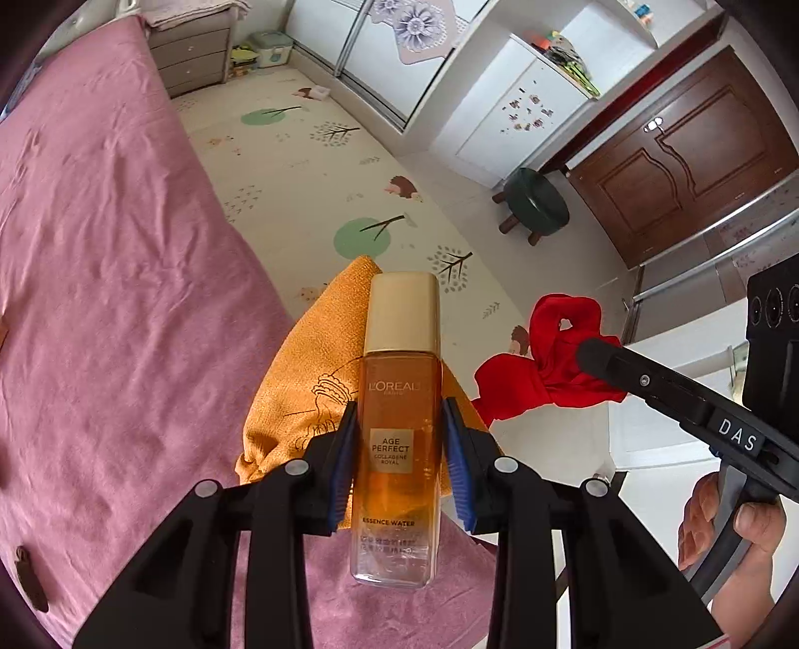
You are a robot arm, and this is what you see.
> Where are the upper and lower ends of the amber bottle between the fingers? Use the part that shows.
(403,271) and (392,586)
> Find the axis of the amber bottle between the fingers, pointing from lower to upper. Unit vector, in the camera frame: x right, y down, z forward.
(0.04, -0.94, 0.34)
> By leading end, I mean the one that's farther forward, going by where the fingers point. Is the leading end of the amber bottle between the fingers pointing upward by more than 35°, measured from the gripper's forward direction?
Yes.
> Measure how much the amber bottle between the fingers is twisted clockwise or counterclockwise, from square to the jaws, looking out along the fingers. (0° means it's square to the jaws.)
2° clockwise.
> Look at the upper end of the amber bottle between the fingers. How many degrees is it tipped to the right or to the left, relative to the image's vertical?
2° to the right.
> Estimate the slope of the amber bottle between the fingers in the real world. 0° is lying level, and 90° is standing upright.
3°.
